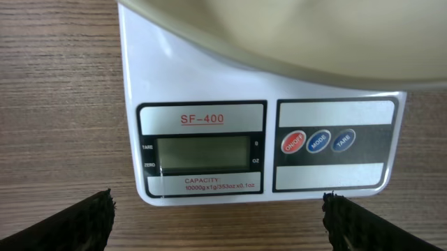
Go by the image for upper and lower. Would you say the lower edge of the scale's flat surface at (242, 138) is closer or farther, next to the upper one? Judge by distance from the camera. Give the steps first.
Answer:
Normal (right, down, forward): (0.05, 0.24, -0.97)
Result: farther
